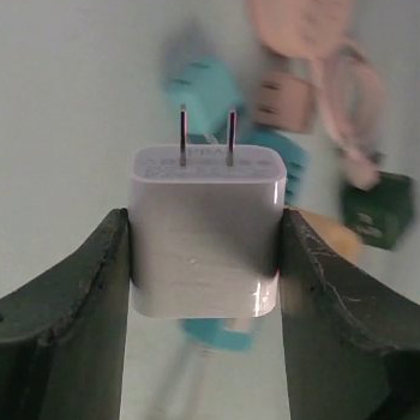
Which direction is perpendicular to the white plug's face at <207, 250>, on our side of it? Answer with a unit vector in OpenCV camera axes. (0.08, 0.44, -0.90)
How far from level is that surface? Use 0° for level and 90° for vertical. 43°
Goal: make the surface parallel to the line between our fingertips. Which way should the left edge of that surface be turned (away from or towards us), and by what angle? turn it 5° away from us
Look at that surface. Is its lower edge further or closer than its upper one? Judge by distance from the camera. further
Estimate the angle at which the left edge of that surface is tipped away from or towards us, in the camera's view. 5° towards
